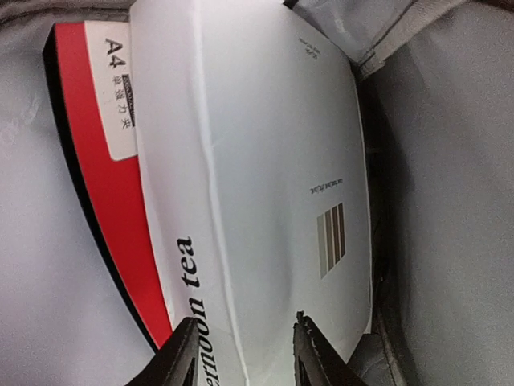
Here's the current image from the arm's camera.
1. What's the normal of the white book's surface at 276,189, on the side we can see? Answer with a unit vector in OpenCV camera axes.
x=0.79, y=-0.01, z=-0.61
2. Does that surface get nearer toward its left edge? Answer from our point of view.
Yes
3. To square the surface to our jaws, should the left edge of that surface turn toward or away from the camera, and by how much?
Turn it 51° away from the camera
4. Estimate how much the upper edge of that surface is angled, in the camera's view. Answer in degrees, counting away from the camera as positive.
2
